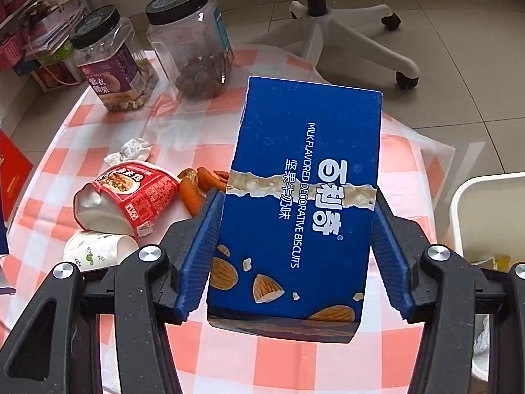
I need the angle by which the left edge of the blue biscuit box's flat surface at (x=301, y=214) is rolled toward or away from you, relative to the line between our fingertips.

0°

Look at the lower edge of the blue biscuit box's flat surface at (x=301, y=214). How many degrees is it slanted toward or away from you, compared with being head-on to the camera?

toward by 7°

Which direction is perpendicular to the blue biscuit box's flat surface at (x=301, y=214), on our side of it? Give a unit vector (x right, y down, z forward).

(-0.11, -0.17, -0.98)

